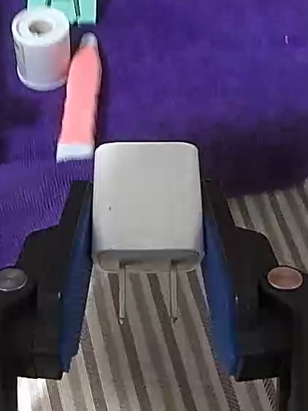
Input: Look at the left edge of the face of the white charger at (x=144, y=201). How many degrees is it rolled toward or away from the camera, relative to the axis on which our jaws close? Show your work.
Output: Normal (right, down, forward): [0.01, -0.31, -0.95]
Line between the fingertips: [1.00, 0.00, 0.03]
Result: 1° away from the camera
